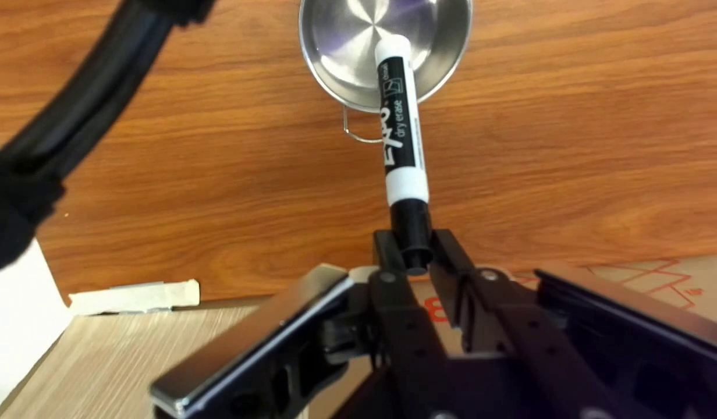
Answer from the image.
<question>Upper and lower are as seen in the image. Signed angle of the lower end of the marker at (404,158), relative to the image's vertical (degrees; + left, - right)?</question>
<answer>-6</answer>
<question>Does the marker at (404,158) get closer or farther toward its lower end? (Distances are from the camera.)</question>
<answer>Closer</answer>
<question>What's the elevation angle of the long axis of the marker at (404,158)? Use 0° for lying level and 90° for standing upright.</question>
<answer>50°</answer>
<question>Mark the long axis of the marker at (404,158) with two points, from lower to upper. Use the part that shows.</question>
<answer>(416,274) and (391,35)</answer>
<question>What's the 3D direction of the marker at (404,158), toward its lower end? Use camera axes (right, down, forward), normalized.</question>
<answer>[0.04, 0.90, -0.44]</answer>
